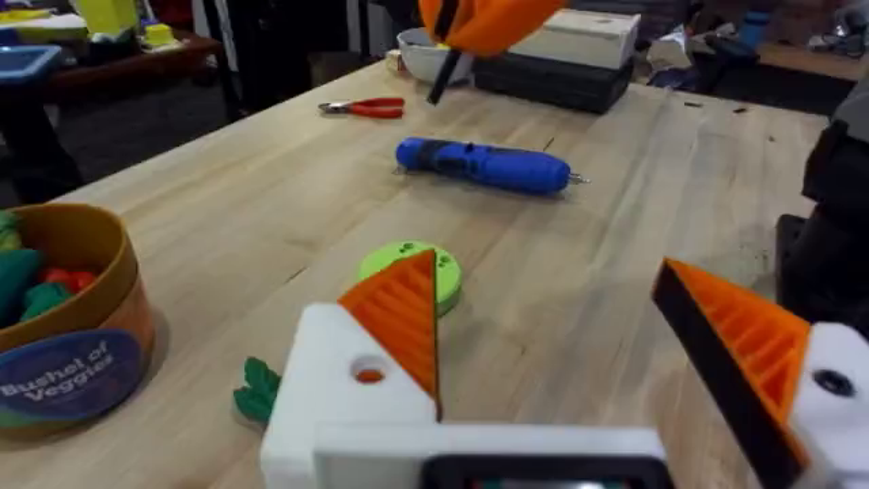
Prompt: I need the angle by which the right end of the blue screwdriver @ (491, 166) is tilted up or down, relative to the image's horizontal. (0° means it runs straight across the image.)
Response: Down by 10°.

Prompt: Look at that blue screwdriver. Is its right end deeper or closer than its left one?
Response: Closer.

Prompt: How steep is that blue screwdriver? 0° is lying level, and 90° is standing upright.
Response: 2°.

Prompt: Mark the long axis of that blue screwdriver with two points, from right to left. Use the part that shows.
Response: (589, 182) and (396, 150)

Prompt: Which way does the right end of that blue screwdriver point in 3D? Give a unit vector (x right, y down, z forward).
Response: (0.93, 0.21, -0.31)

